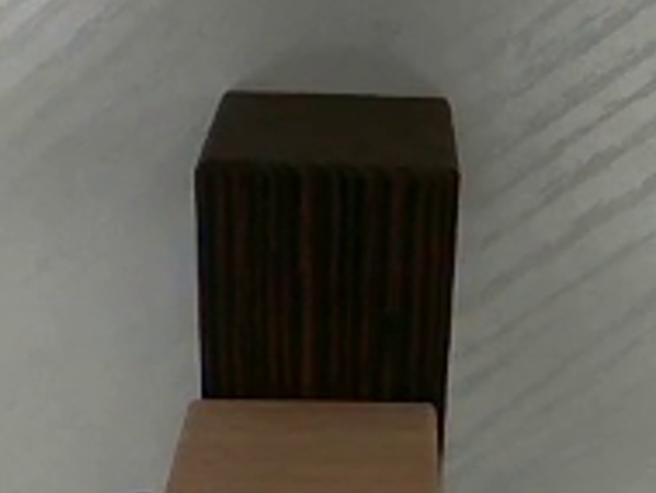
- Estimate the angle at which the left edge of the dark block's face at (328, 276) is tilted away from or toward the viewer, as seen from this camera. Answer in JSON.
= {"direction": "away", "degrees": 2}
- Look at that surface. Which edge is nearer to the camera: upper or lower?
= the upper edge
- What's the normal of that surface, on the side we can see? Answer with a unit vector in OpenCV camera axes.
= (-0.04, 0.35, -0.93)
